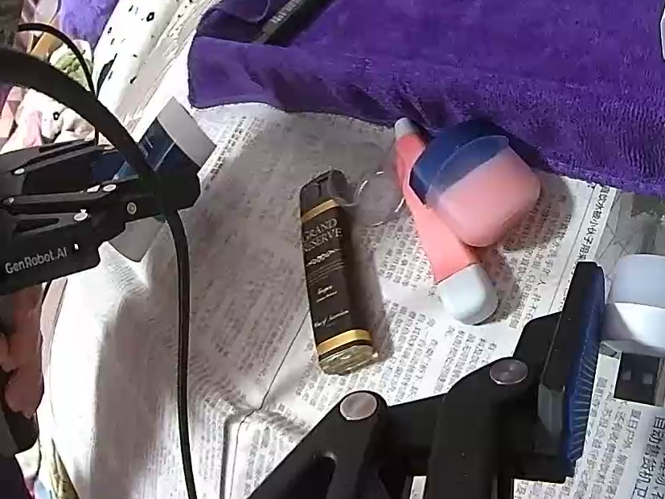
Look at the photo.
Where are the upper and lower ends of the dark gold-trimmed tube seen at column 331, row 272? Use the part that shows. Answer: column 324, row 170 and column 348, row 374
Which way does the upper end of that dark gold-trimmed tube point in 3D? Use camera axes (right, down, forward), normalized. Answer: x=-0.07, y=-0.84, z=0.54
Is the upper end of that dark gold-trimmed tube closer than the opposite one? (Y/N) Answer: N
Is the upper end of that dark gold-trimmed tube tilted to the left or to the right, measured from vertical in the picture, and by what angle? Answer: 7° left
